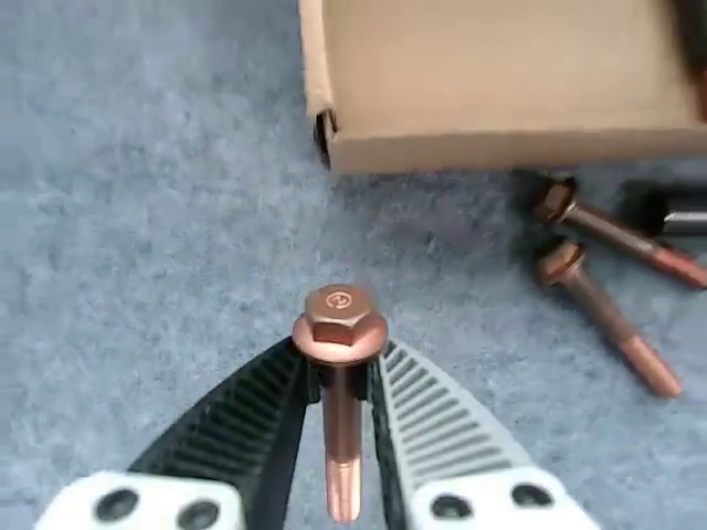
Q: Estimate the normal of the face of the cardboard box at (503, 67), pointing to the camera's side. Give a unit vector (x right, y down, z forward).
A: x=-0.01, y=0.00, z=-1.00
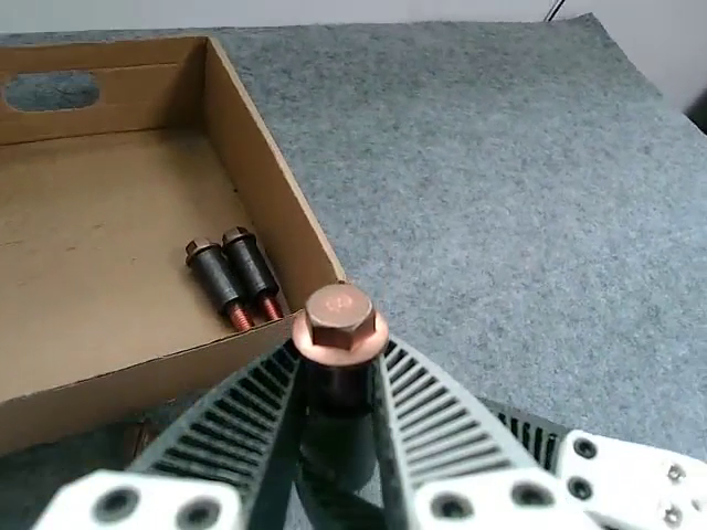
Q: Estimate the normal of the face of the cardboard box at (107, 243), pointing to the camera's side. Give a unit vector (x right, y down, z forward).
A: x=0.25, y=-0.60, z=-0.76
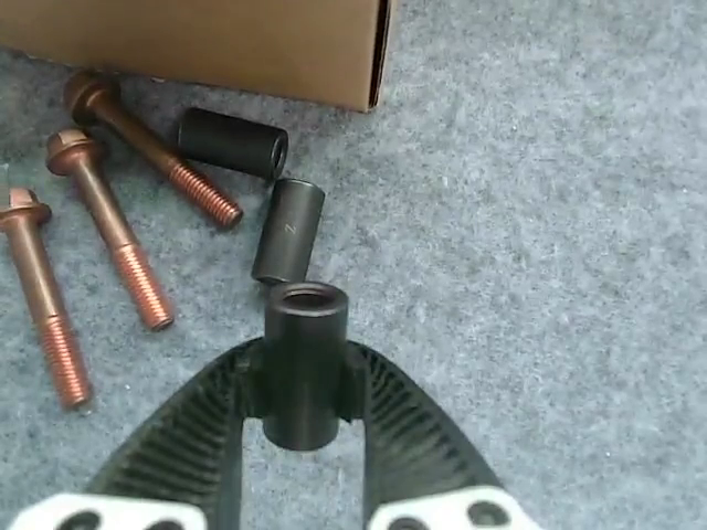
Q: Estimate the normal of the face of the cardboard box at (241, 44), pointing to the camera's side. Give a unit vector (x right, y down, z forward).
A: x=-0.12, y=0.98, z=-0.14
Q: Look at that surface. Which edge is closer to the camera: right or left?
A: right
